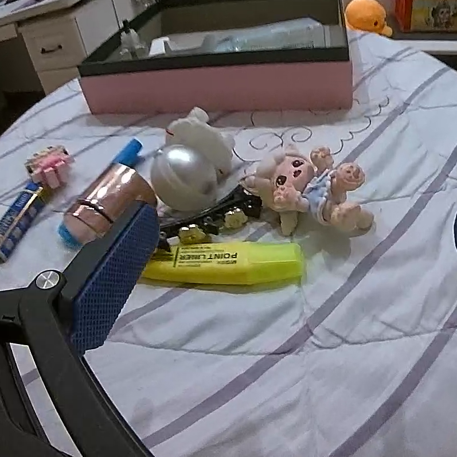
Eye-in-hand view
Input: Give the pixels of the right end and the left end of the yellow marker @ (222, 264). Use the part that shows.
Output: (303, 259) and (141, 264)
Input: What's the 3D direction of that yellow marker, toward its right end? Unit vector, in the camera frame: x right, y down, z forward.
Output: [0.97, -0.07, -0.25]
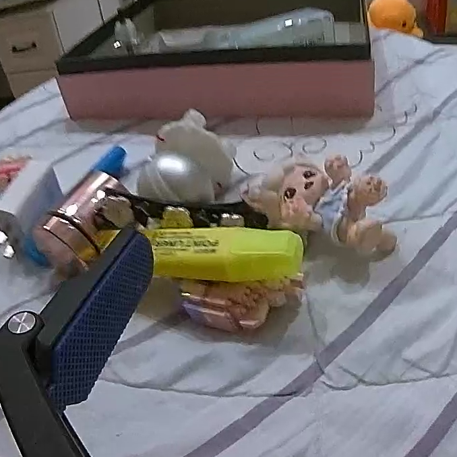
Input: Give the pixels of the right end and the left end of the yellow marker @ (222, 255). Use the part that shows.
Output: (303, 256) and (142, 250)
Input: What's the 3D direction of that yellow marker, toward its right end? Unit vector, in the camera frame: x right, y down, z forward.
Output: [0.90, 0.00, -0.43]
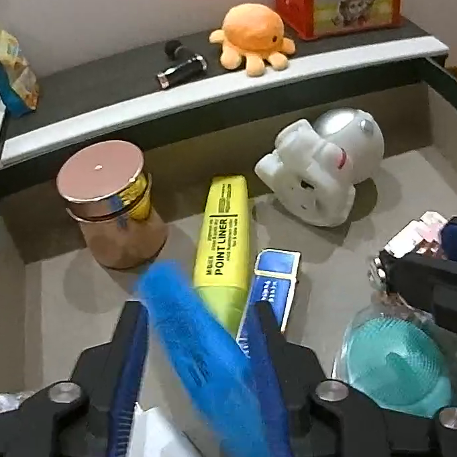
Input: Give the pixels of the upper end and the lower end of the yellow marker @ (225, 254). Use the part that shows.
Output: (228, 174) and (220, 334)
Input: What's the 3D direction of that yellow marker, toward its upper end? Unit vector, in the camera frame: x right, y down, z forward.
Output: [0.03, -0.75, 0.66]
